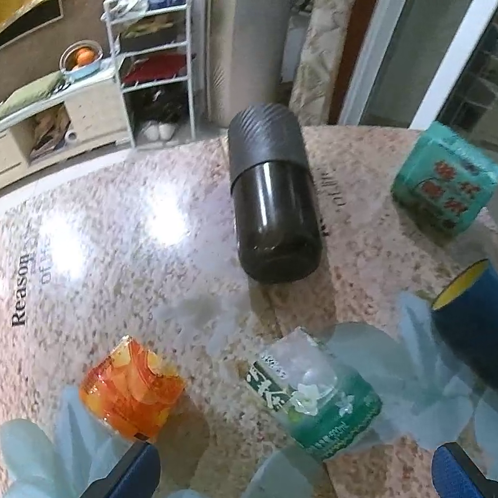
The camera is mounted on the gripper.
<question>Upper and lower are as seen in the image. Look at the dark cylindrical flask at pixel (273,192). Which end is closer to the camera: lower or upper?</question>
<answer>Lower</answer>
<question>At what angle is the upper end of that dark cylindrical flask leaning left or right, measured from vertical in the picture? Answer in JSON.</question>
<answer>{"direction": "left", "degrees": 9}</answer>
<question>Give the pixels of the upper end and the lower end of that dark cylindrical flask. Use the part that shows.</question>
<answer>(260,104) and (287,282)</answer>
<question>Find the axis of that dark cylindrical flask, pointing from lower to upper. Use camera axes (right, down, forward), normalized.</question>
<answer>(-0.11, -0.89, 0.44)</answer>
